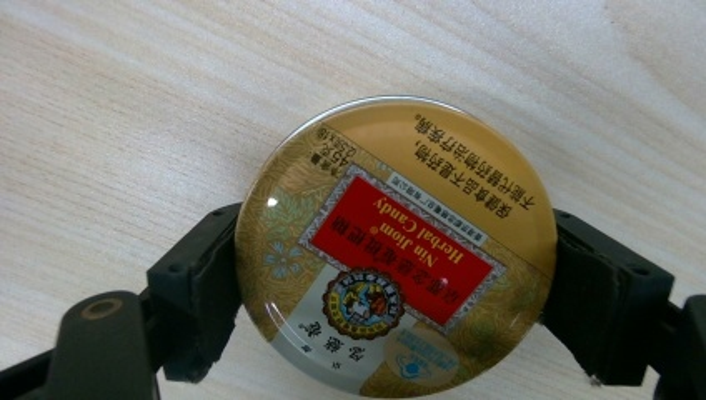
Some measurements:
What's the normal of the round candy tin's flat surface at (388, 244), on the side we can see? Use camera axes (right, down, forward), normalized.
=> x=-0.01, y=0.25, z=-0.97
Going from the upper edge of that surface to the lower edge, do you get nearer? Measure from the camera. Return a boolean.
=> False
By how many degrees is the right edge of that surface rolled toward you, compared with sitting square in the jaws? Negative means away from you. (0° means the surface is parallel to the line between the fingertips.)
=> 1
